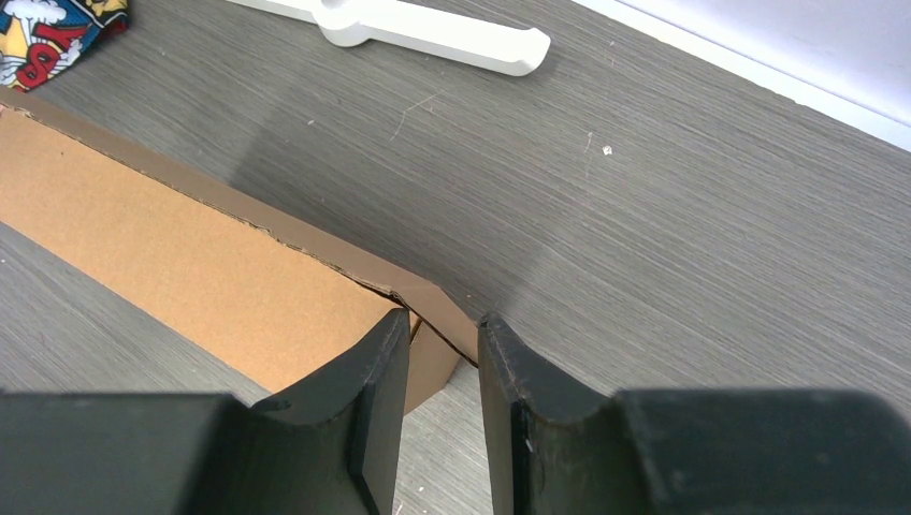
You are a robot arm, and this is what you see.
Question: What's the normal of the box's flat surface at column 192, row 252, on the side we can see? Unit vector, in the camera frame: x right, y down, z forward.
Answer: [-0.17, -0.11, -0.98]

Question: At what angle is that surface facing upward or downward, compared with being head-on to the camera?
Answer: 9° up

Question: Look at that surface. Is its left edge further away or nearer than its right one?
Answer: further away

